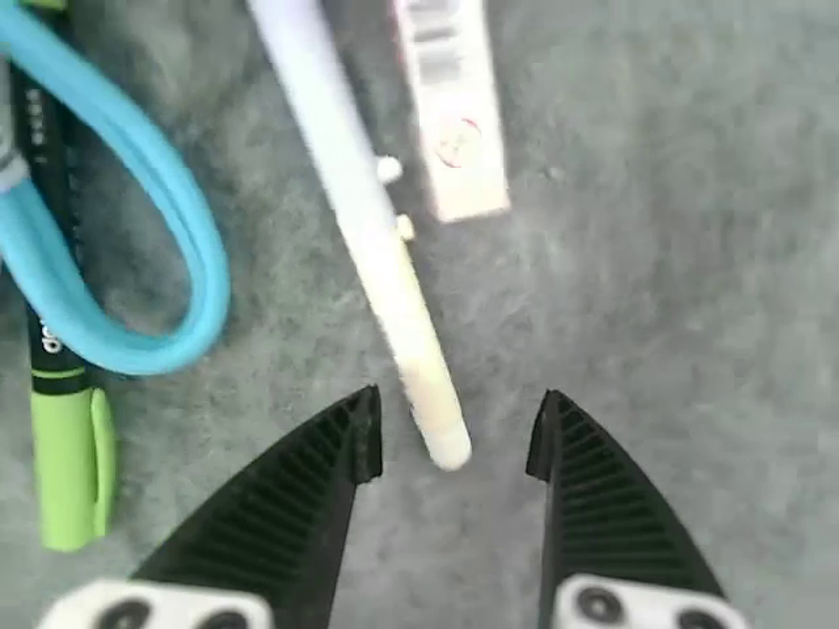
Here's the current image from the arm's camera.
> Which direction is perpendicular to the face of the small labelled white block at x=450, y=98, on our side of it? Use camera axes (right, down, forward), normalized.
x=0.15, y=0.28, z=-0.95
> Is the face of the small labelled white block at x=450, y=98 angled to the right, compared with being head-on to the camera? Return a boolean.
true
